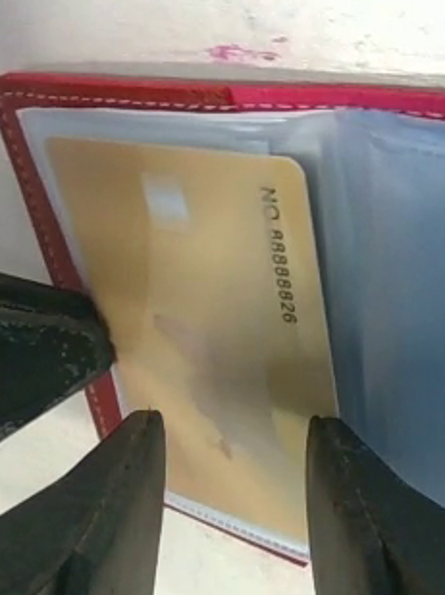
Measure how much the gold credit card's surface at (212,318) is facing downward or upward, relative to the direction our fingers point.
13° upward
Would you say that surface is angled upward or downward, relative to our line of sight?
Downward
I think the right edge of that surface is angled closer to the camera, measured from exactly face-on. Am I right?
Yes
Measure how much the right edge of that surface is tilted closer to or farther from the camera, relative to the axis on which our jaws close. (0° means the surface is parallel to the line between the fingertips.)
35° closer to the camera
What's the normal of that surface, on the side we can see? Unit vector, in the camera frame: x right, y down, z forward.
[-0.59, 0.47, -0.65]
